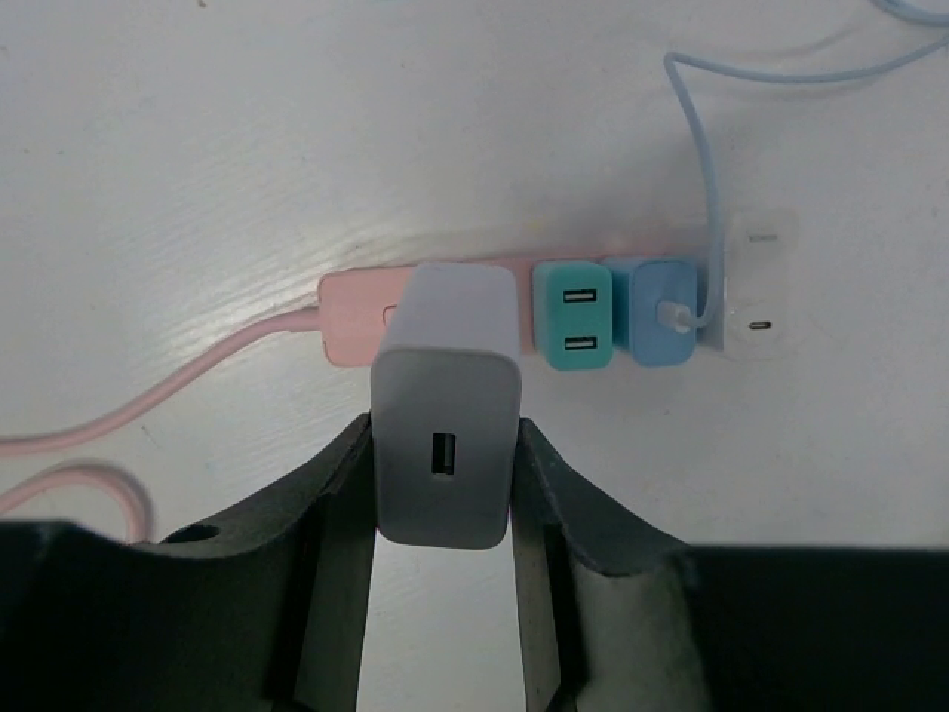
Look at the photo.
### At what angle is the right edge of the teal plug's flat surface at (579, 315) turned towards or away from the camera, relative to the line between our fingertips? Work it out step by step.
Normal (right, down, forward): [0.00, 0.20, -0.98]
Line between the fingertips: [1.00, 0.01, 0.00]
Result: 0 deg.

